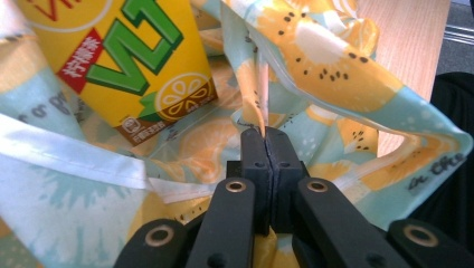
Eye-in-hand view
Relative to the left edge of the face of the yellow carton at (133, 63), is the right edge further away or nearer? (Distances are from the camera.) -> further away
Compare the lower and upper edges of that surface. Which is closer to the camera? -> upper
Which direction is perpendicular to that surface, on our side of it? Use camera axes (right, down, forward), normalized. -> [0.53, 0.69, -0.49]
